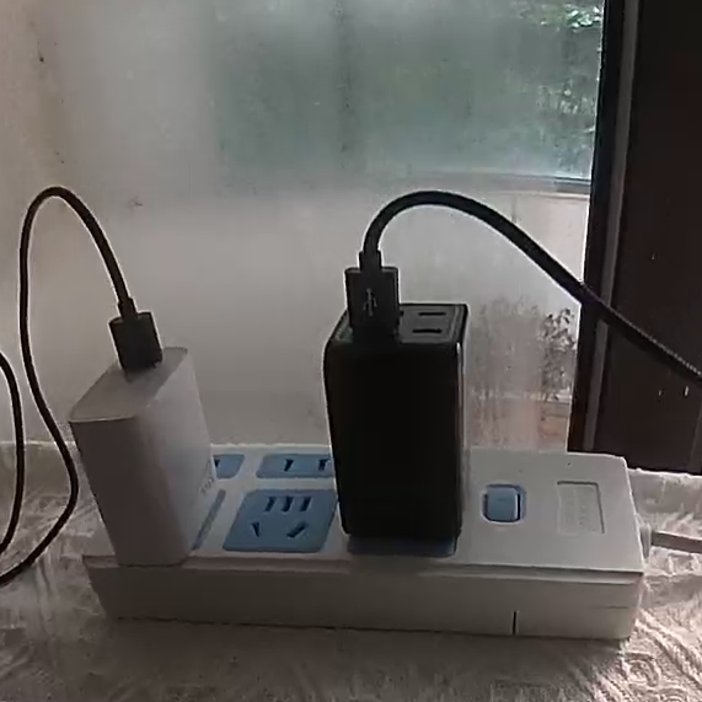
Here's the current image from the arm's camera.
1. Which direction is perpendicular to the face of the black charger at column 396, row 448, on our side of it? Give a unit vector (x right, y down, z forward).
x=-0.16, y=0.41, z=-0.90
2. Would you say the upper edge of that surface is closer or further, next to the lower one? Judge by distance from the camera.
closer
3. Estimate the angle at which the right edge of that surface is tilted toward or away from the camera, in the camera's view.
toward by 7°
